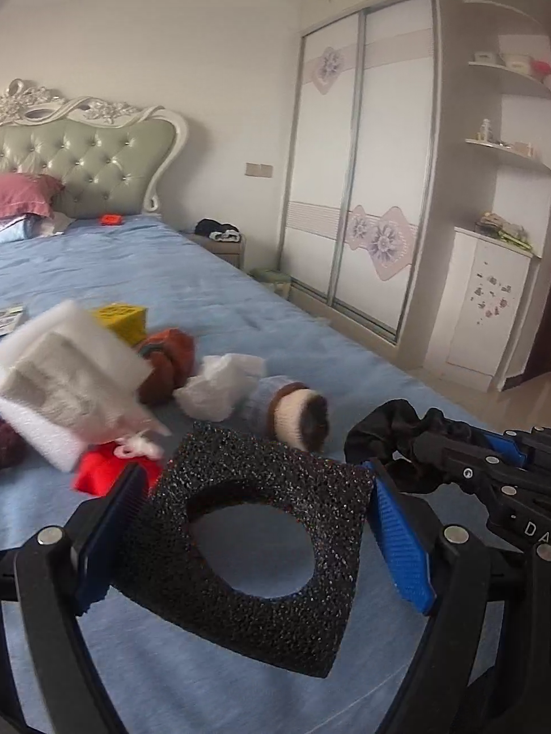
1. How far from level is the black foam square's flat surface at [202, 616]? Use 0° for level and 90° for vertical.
9°
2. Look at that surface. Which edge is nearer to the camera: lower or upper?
the lower edge
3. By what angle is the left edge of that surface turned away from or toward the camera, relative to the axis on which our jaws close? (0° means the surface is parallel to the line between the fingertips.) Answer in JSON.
{"direction": "toward", "degrees": 1}
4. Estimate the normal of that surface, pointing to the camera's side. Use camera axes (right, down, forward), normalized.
x=0.07, y=-0.80, z=-0.59
